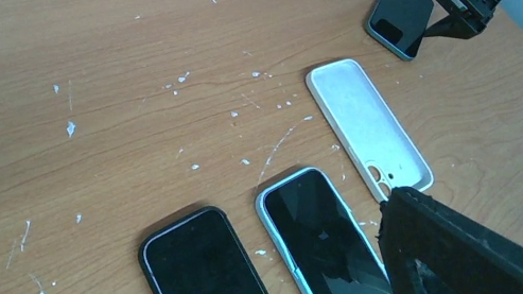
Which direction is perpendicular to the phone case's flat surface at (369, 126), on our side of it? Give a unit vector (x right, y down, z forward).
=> x=0.44, y=-0.35, z=-0.83
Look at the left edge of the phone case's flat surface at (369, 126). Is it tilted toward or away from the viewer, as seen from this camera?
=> toward the viewer
